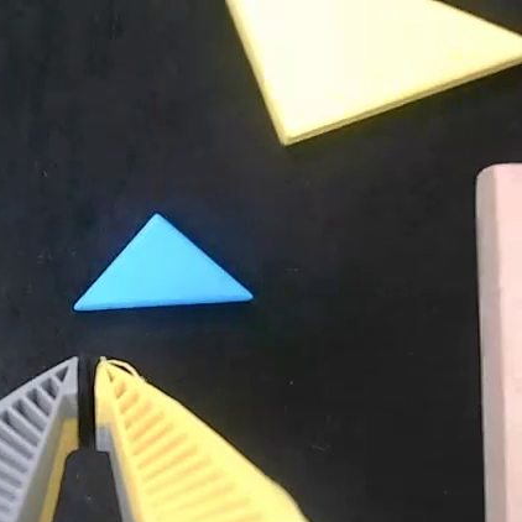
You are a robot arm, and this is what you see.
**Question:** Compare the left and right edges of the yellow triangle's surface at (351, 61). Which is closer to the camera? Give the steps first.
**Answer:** Normal (right, down, forward): x=0.17, y=-0.17, z=-0.97
Result: Left.

